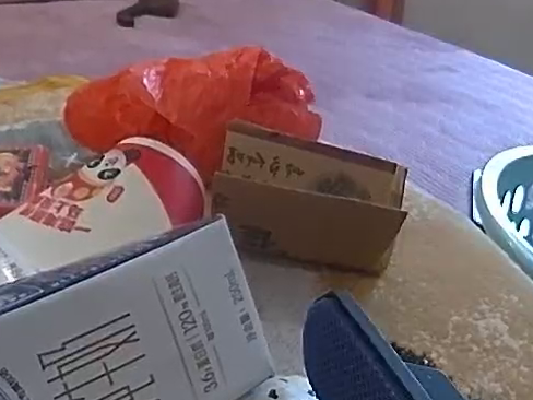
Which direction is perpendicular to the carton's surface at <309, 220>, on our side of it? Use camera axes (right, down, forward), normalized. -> (-0.05, 0.72, -0.69)
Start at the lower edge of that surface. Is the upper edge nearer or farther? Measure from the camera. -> nearer
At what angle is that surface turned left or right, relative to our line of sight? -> 1° left
